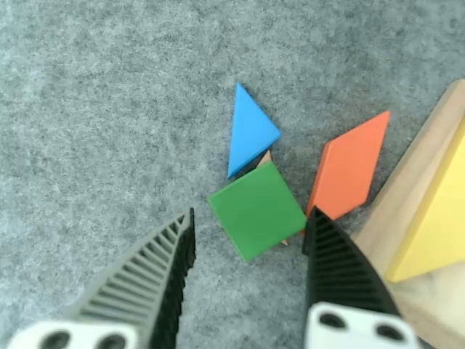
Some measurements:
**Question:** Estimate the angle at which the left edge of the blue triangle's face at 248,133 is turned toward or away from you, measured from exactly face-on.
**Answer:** 3 degrees toward

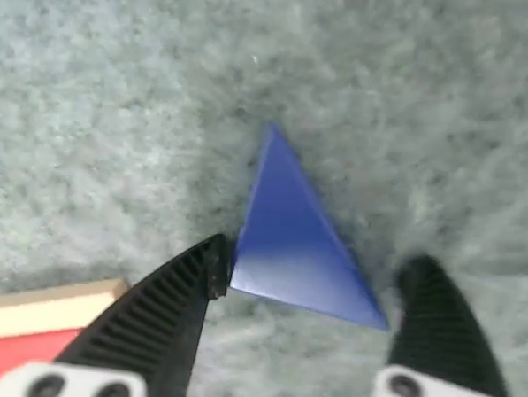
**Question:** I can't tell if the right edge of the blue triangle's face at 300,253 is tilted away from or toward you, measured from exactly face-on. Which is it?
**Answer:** Away

